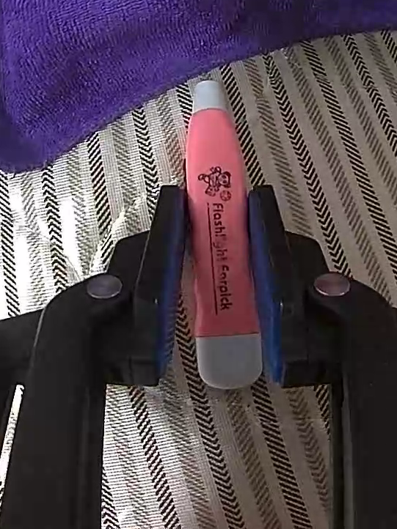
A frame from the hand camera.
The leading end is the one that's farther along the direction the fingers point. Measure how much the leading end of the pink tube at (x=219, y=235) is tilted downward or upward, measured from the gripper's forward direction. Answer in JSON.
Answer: {"direction": "up", "degrees": 43}
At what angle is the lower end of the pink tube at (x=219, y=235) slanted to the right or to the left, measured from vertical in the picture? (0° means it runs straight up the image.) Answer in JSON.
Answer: {"direction": "right", "degrees": 4}
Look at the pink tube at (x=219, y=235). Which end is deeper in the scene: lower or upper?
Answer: upper
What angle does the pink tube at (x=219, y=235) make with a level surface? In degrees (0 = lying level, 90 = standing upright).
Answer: 2°
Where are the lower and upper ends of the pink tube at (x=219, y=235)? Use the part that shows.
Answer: (x=231, y=388) and (x=208, y=80)
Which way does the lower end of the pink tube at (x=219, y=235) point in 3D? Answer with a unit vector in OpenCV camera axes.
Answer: [0.06, 0.99, -0.15]
